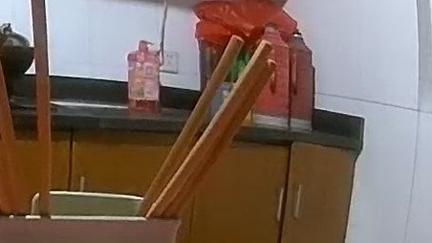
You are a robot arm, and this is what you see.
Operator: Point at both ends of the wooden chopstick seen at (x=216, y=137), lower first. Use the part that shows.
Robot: (x=155, y=223) and (x=273, y=49)
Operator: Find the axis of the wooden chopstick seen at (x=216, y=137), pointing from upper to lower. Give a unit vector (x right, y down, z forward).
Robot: x=-0.59, y=0.80, z=0.09
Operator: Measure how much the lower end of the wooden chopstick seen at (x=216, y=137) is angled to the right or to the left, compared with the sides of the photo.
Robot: left by 34°
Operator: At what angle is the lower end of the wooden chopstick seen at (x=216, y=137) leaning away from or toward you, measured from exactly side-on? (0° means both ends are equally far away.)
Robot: away by 7°
